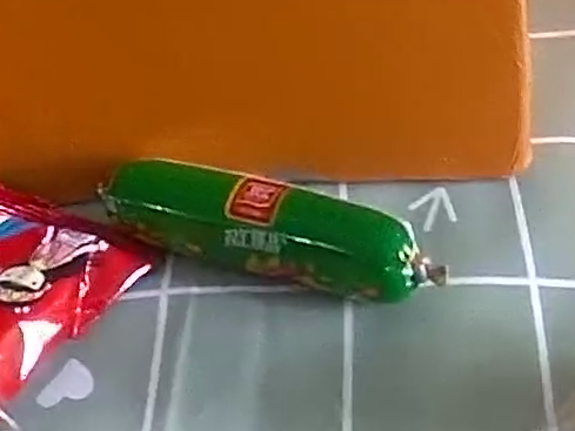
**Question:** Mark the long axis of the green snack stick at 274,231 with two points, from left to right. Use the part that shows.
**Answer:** 100,191 and 444,280

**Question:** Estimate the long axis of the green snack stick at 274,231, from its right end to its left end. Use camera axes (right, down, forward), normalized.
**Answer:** (-0.93, -0.21, 0.32)

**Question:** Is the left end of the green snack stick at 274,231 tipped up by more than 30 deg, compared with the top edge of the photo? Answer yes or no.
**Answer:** no

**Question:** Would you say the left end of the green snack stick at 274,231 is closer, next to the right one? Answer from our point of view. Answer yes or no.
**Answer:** no

